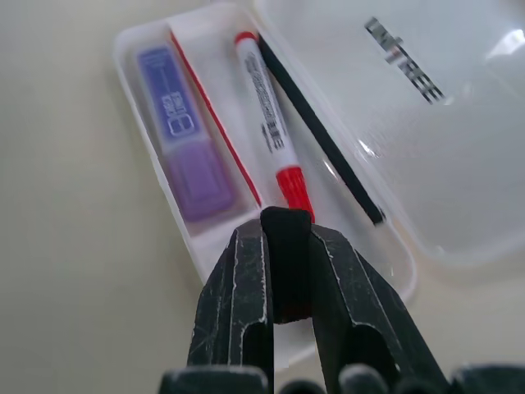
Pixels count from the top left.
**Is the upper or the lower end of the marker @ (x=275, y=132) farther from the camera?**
Upper.

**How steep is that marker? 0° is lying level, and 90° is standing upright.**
1 degree.

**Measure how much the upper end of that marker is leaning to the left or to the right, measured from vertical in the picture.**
18 degrees left.

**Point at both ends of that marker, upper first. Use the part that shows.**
(x=242, y=32) and (x=305, y=224)

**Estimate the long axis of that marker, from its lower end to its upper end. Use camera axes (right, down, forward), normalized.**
[-0.26, -0.91, 0.33]

